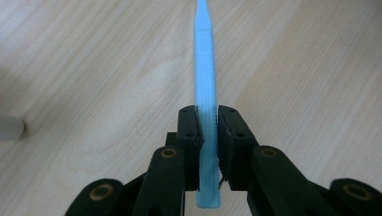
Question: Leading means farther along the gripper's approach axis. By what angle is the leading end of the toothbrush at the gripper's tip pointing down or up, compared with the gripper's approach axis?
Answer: Up by 56°.

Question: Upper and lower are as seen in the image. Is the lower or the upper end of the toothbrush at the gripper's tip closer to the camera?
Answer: Lower.

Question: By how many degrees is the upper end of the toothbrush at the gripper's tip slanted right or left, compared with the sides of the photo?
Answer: Left by 4°.

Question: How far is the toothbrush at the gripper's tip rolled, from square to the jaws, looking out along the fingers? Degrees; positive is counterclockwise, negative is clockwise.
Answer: 3

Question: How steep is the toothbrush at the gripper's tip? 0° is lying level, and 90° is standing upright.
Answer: 7°.

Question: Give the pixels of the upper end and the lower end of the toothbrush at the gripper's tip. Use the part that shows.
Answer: <200, 0> and <213, 207>

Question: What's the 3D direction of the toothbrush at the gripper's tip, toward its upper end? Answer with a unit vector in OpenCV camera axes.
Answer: x=-0.04, y=-0.96, z=0.26

